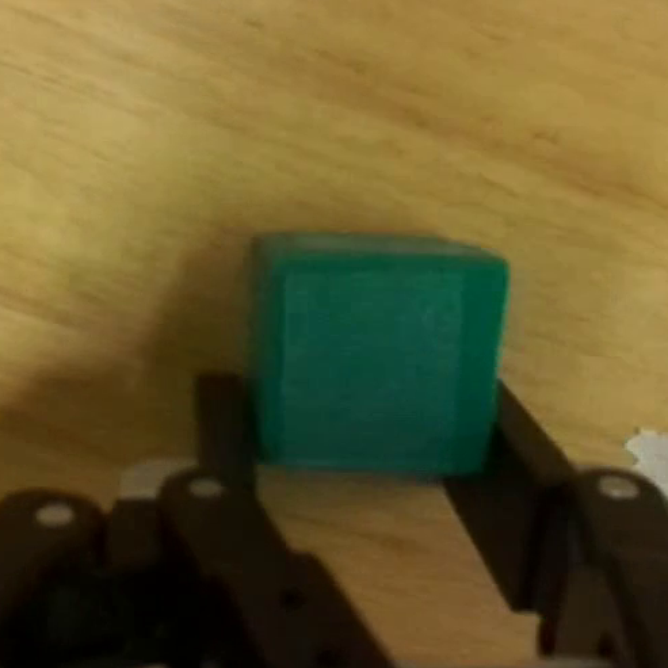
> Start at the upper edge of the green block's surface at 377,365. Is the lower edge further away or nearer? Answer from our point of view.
further away
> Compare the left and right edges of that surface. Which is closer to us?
left
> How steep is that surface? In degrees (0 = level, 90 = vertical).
1°
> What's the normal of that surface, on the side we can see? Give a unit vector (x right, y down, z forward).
x=0.15, y=0.23, z=-0.96
